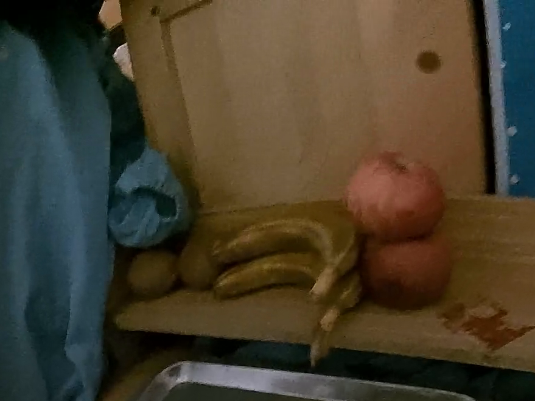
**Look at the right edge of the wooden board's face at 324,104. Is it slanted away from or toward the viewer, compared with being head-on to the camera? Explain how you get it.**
Normal (right, down, forward): [-0.58, 0.30, -0.76]
Result: Toward the viewer

